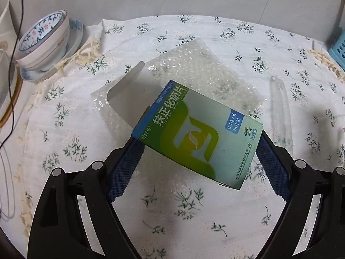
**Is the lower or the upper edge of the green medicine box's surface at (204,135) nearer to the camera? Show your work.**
Normal (right, down, forward): x=-0.01, y=-0.27, z=-0.96
Result: the lower edge

